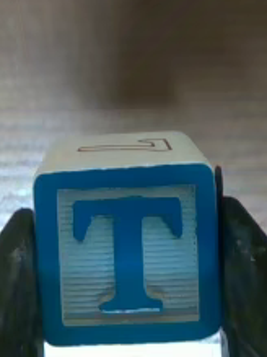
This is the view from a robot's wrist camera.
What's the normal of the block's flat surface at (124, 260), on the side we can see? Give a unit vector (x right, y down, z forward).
x=0.03, y=0.16, z=-0.99
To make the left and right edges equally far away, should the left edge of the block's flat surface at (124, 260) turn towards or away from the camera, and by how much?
turn it 1 degree away from the camera
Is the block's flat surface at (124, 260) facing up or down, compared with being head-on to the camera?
down
